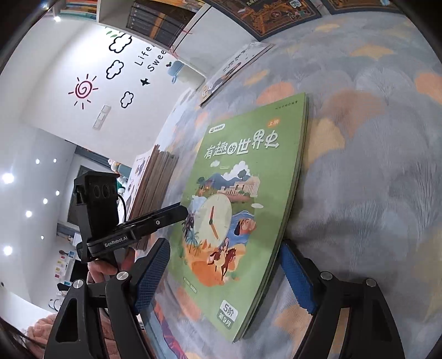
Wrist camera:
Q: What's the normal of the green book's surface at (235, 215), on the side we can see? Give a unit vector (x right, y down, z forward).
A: [-0.75, -0.38, -0.55]
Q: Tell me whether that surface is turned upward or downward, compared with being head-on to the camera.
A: upward
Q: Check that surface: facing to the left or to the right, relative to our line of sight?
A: to the left
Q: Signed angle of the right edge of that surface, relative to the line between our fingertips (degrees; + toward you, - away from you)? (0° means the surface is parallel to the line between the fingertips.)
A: 48
